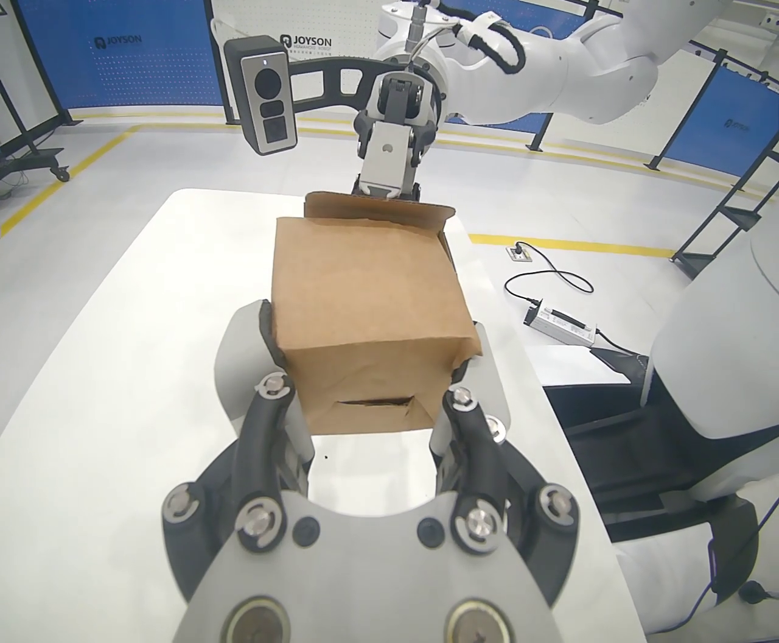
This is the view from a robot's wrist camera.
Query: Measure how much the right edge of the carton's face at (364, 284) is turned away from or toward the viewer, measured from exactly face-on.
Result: 6° away
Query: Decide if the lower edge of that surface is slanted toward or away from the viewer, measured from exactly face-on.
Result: Toward
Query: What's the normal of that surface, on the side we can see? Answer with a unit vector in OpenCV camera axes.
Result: x=0.14, y=-0.63, z=-0.77
